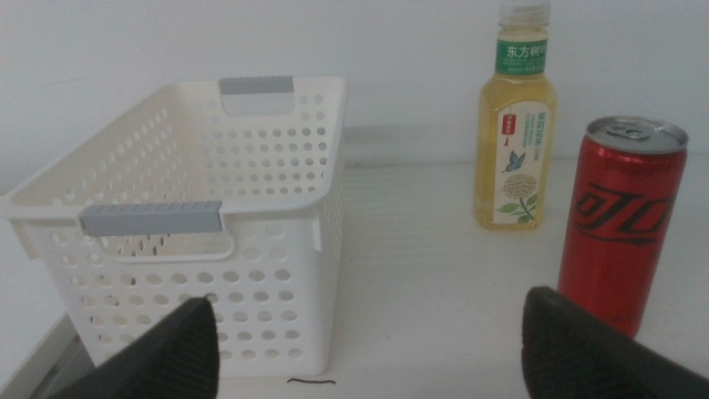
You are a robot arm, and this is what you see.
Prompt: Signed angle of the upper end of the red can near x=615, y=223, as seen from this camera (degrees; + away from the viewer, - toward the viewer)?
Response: -31

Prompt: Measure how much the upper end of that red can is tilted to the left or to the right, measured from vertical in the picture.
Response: 12 degrees right.

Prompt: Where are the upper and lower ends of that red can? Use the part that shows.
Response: x=637, y=117 and x=594, y=327

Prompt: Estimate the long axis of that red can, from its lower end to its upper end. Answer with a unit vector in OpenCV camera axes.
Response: x=-0.07, y=-0.88, z=-0.48

